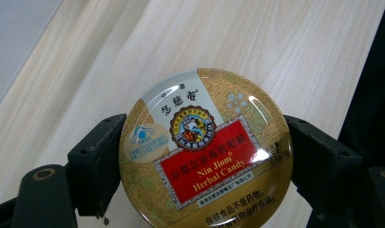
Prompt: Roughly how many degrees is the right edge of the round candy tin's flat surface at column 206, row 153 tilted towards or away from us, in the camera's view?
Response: 7 deg away.

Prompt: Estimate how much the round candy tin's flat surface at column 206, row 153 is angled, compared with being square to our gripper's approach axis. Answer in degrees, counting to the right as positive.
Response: 0

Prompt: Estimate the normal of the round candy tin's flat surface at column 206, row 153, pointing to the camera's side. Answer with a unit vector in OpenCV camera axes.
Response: [0.05, -0.08, -1.00]

